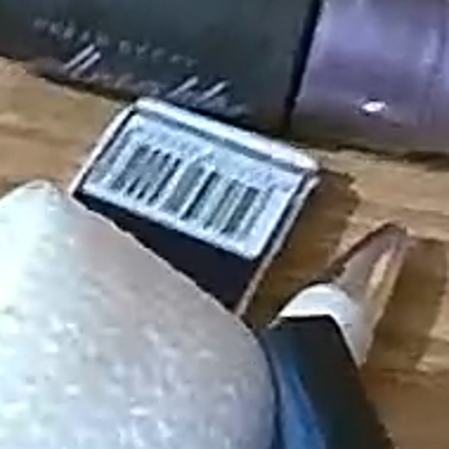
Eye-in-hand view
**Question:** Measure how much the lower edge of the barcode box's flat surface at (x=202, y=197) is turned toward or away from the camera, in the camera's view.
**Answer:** 40° toward the camera

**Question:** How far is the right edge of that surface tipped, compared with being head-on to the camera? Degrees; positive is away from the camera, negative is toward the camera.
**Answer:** 5

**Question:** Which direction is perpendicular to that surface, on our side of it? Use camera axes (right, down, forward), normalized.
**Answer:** [0.08, -0.62, -0.78]

